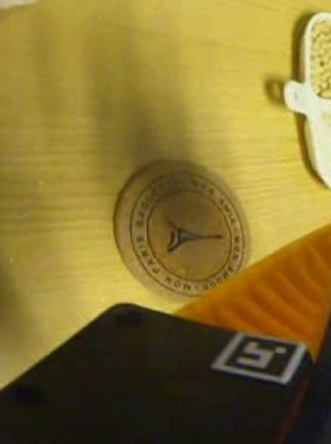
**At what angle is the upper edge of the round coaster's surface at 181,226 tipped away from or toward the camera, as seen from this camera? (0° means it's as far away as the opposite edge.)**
2 deg away.

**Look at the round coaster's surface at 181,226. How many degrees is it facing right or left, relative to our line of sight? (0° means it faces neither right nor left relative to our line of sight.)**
35 deg right.

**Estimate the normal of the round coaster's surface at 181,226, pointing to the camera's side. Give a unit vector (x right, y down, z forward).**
[0.56, -0.04, -0.83]

